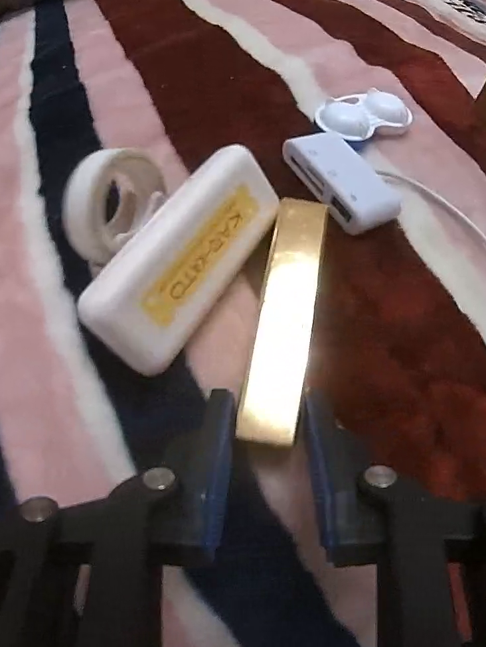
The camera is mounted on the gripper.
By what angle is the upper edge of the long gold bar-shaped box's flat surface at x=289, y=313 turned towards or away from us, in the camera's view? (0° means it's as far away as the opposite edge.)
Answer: 24 degrees away from us
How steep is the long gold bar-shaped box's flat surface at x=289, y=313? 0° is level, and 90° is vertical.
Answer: 6 degrees
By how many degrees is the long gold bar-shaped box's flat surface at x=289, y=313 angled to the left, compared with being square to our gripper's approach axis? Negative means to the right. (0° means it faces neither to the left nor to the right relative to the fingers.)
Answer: -3
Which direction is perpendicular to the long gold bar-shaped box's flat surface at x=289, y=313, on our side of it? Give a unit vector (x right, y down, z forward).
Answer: (0.00, -0.38, -0.93)
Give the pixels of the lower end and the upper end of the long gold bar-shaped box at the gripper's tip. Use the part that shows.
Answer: x=260, y=445 and x=306, y=200
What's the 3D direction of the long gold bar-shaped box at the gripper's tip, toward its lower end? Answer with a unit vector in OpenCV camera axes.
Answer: (-0.21, 0.91, -0.37)
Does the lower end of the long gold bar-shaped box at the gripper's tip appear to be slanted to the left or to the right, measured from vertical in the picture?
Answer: to the left
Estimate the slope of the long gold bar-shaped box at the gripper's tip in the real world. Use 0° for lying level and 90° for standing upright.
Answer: 4 degrees
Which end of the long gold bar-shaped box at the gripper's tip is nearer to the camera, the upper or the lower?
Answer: the lower end
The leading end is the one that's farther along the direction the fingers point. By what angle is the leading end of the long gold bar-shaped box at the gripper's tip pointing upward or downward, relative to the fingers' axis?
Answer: 48 degrees upward
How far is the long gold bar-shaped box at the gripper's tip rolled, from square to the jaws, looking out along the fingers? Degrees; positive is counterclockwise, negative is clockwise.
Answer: -14
